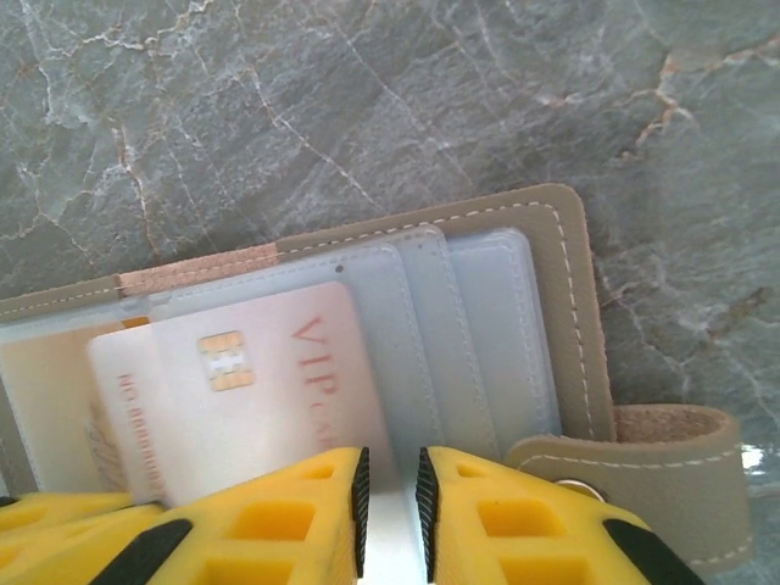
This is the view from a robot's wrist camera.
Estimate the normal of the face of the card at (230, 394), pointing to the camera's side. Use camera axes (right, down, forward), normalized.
[-0.16, 0.14, -0.98]
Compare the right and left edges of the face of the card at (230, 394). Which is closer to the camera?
right
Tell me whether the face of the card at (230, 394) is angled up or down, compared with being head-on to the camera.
down
